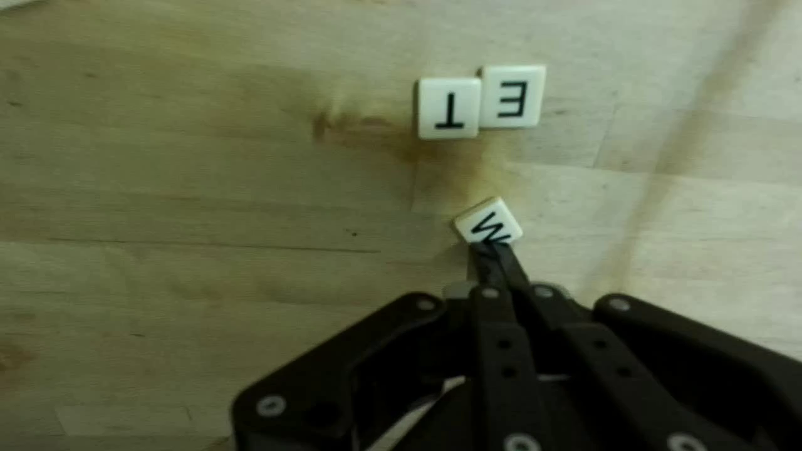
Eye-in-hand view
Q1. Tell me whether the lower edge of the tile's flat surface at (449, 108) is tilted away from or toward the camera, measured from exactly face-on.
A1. away from the camera

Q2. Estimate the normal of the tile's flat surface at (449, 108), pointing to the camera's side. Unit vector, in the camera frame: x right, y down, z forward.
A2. (0.06, 0.54, -0.84)

